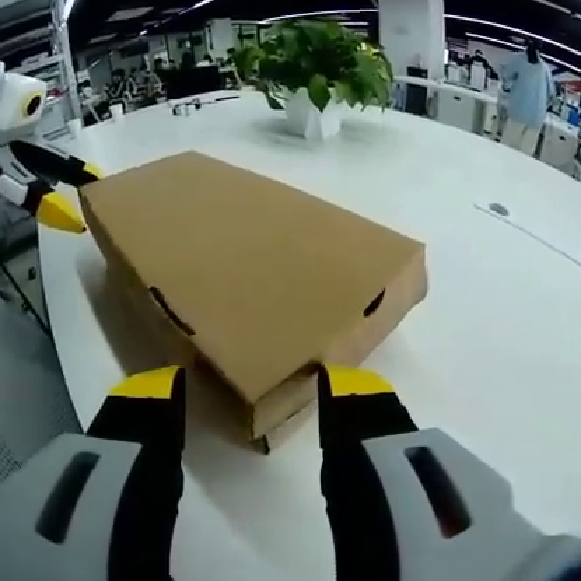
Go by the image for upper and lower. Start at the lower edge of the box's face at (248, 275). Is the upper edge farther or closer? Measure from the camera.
farther

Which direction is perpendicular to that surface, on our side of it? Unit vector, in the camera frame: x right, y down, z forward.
(0.03, -0.71, -0.71)

